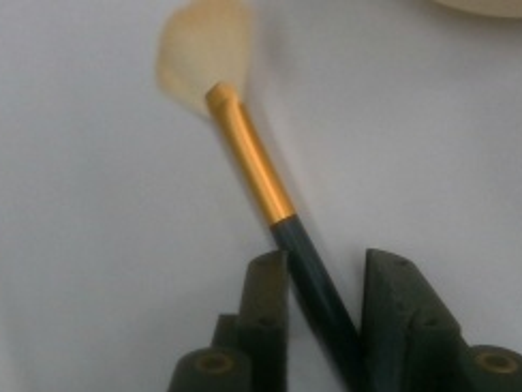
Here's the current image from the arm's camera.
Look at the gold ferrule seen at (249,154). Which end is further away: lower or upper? The upper end.
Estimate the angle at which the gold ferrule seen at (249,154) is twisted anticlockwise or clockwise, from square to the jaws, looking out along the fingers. 28 degrees anticlockwise.
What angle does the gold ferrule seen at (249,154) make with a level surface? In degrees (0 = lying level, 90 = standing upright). 1 degree.
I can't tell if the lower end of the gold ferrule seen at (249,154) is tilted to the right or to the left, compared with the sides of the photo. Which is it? To the right.
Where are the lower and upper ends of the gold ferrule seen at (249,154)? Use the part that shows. (281,219) and (215,85)
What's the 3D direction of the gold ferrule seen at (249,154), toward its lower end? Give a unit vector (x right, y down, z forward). x=0.43, y=0.88, z=-0.21
